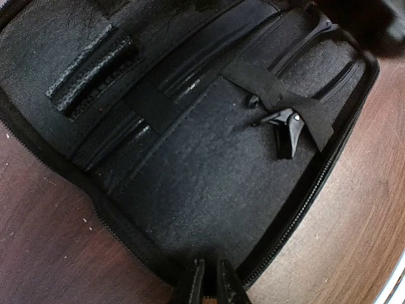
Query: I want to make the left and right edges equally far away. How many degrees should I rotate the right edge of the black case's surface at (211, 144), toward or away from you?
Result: turn it toward me by 6°
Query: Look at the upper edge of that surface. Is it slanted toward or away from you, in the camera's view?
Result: away from me
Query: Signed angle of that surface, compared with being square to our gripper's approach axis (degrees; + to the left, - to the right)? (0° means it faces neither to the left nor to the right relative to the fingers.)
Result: -7
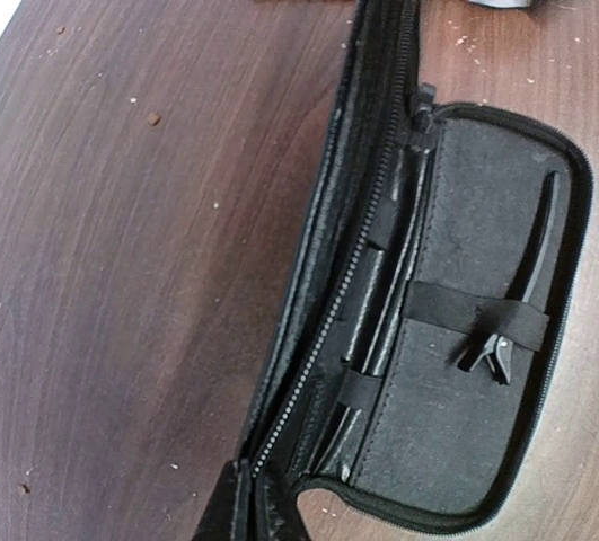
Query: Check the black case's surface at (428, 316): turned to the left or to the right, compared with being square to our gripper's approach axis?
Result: to the left
